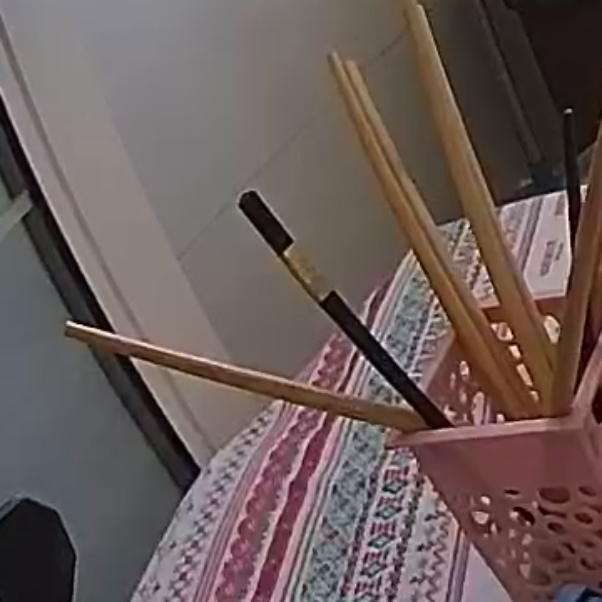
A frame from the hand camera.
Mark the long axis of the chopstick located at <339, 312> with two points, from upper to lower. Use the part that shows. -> <242, 193> and <444, 427>
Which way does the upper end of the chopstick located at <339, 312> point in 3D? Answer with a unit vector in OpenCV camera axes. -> (-0.68, -0.71, -0.16)
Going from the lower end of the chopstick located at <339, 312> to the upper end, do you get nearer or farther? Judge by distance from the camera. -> Nearer.
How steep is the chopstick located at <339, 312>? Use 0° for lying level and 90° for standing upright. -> 73°.
